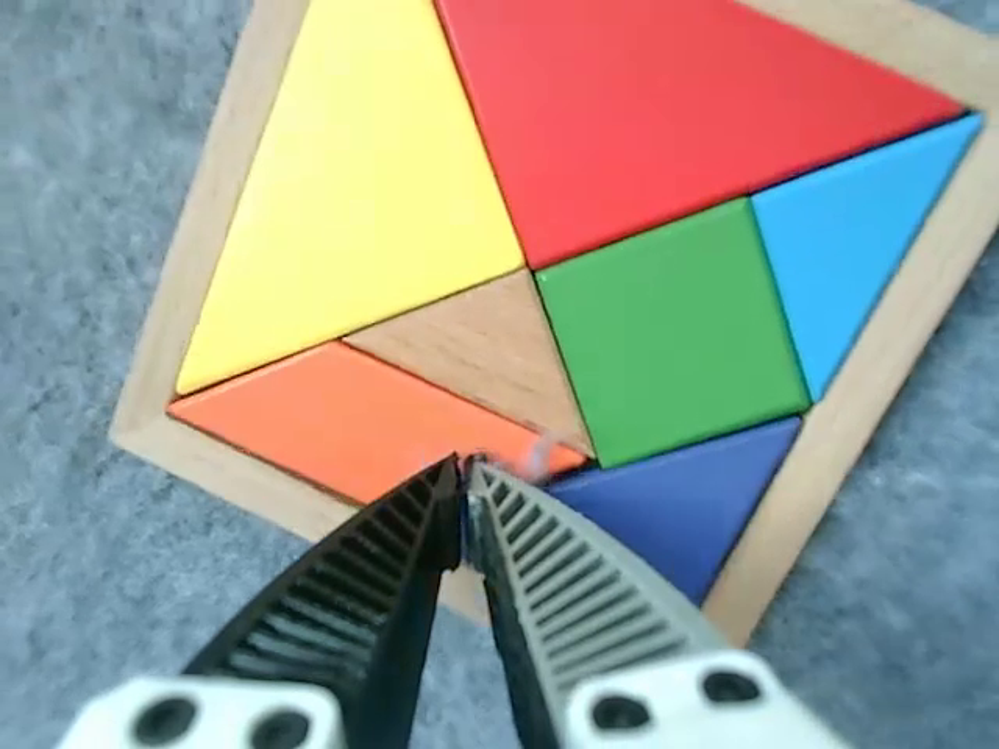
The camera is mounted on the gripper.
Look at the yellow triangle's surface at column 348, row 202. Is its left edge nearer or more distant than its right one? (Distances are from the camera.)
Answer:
more distant
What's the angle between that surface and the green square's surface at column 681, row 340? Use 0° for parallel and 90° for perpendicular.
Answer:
2 degrees
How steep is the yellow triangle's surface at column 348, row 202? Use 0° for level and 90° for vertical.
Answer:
2 degrees
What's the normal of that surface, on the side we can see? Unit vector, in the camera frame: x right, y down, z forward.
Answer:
(-0.16, 0.17, -0.97)
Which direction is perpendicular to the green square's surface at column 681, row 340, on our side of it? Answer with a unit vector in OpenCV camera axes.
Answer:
(-0.14, 0.19, -0.97)
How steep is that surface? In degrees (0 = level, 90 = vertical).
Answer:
2 degrees
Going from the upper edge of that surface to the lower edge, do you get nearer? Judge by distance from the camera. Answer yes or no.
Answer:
no
